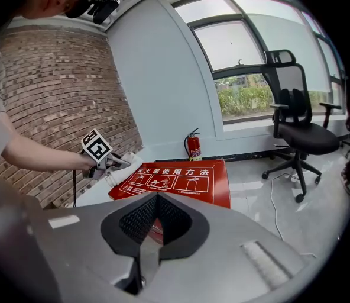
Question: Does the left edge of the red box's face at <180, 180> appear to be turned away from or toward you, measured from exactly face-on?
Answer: away from me

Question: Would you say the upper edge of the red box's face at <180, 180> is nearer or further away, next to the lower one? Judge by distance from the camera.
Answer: further away

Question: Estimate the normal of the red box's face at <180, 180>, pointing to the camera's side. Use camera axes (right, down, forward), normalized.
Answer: [-0.28, -0.83, -0.48]

